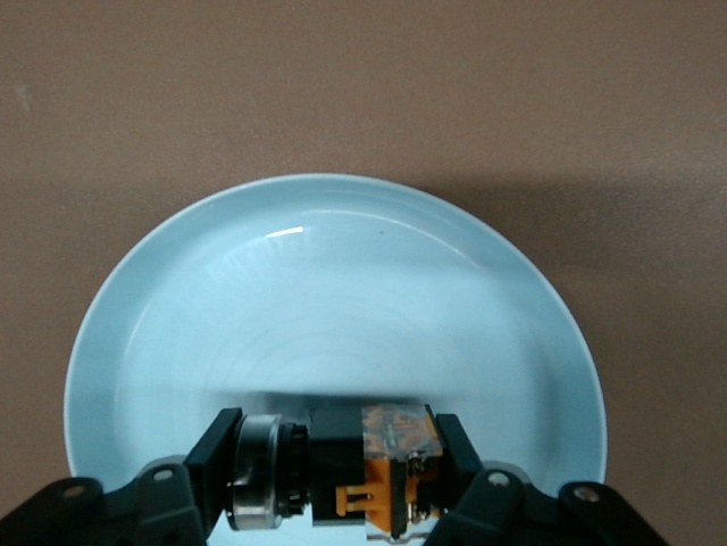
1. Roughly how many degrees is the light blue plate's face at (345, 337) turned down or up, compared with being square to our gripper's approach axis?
Down by 5°
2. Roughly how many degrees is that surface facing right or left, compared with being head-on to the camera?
Left by 7°
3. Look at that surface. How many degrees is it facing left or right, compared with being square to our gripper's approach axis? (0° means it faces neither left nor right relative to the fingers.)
Left by 4°
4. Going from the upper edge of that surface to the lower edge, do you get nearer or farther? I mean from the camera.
Farther
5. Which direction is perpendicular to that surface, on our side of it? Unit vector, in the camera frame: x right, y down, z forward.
(-0.08, 0.16, -0.98)
